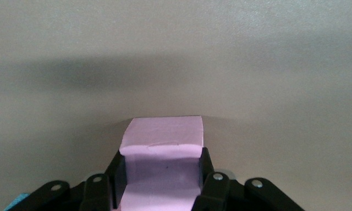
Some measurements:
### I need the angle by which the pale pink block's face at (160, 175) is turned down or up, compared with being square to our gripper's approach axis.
3° down.

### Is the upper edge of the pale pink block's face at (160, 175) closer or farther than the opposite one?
Closer.

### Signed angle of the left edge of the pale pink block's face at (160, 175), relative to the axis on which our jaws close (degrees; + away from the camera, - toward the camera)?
4

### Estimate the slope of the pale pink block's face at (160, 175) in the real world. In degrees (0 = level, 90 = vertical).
2°.

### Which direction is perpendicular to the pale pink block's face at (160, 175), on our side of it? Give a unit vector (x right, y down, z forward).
x=-0.06, y=0.29, z=-0.96

